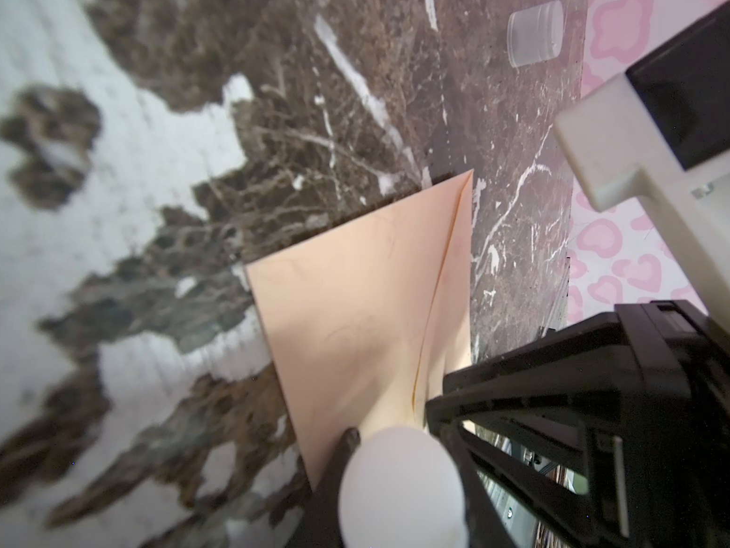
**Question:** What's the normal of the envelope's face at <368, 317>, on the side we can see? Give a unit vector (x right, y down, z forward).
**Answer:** [0.75, 0.14, -0.65]

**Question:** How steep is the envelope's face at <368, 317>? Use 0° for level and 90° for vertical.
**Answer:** 1 degree.

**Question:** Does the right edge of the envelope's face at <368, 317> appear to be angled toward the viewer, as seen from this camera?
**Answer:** Nope.

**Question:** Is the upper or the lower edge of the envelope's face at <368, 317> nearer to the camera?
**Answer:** Upper.

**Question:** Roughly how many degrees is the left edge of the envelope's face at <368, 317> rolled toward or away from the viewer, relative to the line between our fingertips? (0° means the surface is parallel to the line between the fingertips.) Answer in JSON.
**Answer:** {"direction": "toward", "degrees": 54}

